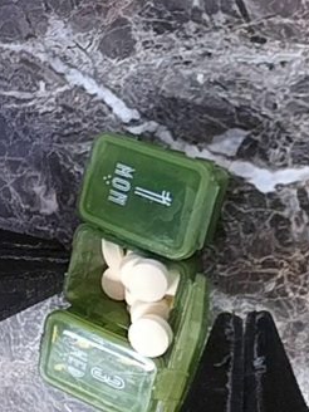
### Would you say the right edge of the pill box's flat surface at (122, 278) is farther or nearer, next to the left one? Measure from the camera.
nearer

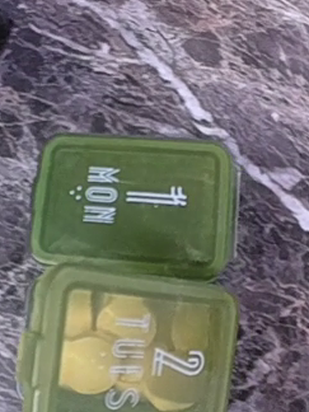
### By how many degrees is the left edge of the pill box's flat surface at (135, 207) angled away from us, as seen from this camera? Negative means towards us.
2

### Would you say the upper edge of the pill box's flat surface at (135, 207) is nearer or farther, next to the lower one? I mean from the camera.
farther

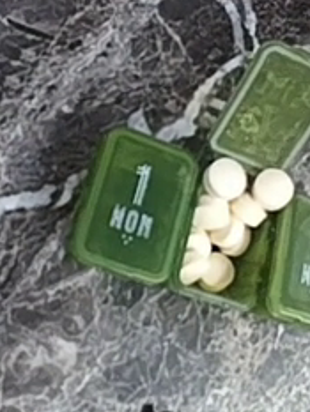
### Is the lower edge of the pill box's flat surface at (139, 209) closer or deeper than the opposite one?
closer

